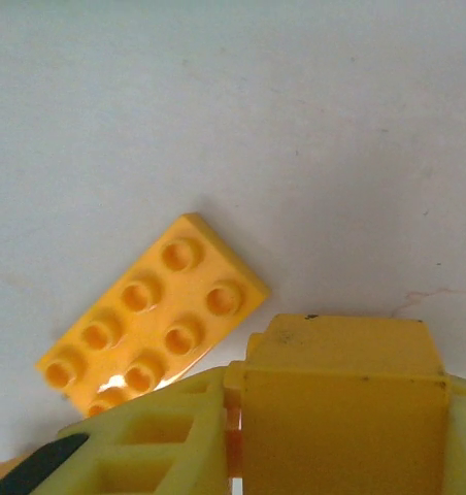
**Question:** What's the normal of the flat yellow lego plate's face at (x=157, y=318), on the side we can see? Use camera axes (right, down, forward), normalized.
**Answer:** [-0.28, 0.12, -0.95]

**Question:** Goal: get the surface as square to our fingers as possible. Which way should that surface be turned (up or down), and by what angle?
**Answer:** Turn it 20° down

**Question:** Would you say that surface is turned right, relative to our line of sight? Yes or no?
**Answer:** No

